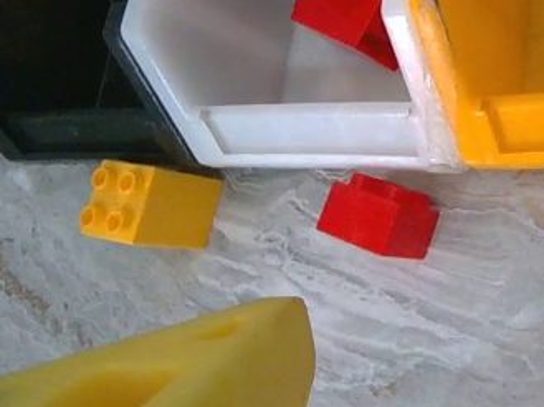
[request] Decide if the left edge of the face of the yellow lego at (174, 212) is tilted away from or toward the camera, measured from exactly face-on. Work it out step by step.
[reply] Normal (right, down, forward): [0.75, -0.01, -0.66]
Result: toward the camera
